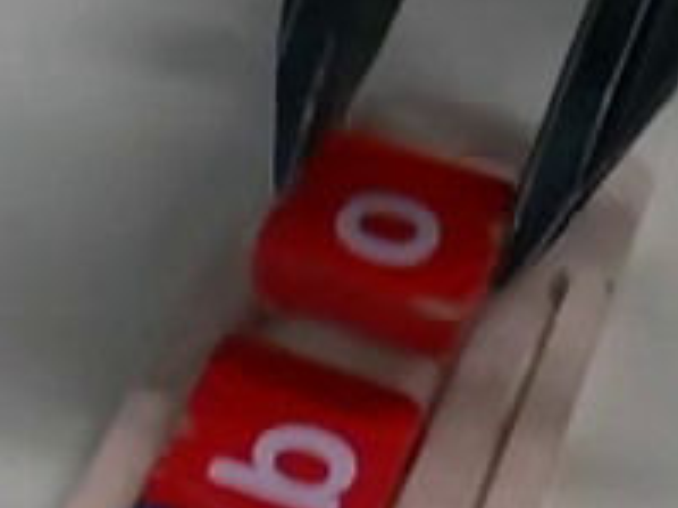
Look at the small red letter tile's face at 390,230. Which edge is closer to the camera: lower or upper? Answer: Lower.
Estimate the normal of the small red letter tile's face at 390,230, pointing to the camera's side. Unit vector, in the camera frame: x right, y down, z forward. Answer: [0.04, -0.67, -0.75]
